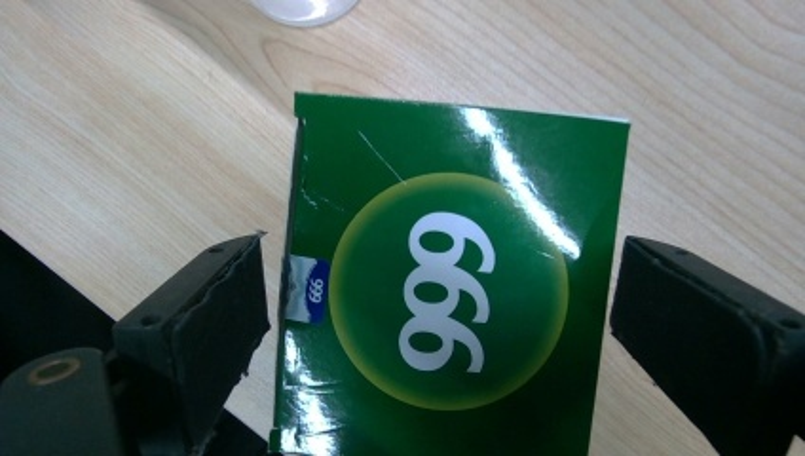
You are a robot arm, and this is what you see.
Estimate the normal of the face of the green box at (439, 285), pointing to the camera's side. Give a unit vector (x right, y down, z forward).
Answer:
(-0.05, 0.05, -1.00)
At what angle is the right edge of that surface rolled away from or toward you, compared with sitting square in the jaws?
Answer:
Toward by 3 degrees
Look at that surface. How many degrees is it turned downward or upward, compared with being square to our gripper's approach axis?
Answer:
Up by 15 degrees
